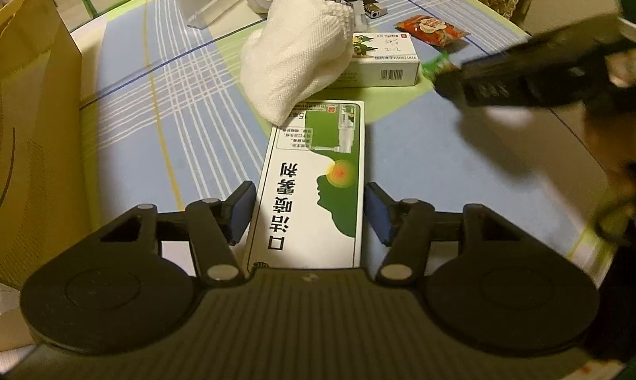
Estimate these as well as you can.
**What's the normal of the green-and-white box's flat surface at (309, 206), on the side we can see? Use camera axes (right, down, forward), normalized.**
(-0.08, -0.43, -0.90)

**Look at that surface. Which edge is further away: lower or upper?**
The upper edge.

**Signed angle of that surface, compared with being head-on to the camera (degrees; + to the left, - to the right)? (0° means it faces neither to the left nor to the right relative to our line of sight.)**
6

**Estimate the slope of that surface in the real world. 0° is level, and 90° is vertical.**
2°.

